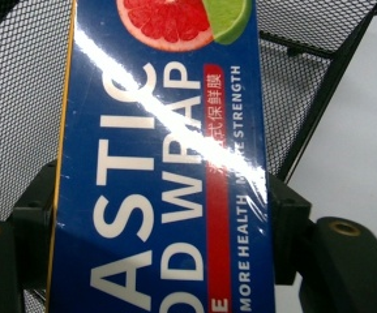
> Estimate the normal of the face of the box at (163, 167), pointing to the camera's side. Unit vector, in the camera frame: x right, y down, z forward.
[0.19, -0.23, -0.95]
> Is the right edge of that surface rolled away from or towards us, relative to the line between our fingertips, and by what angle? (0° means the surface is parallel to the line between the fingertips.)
towards by 2°
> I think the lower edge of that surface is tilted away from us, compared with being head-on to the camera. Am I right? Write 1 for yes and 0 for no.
0
